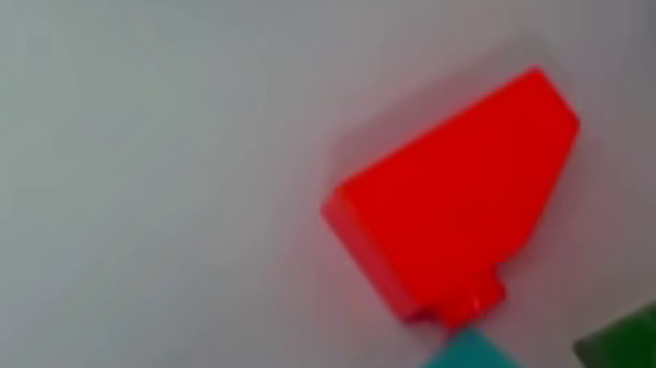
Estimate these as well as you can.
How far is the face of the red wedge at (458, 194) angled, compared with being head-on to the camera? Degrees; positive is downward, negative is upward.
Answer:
-10
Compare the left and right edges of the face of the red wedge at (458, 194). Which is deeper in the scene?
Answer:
Right
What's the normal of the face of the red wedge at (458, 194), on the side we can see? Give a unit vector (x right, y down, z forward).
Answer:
(0.15, -0.18, -0.97)
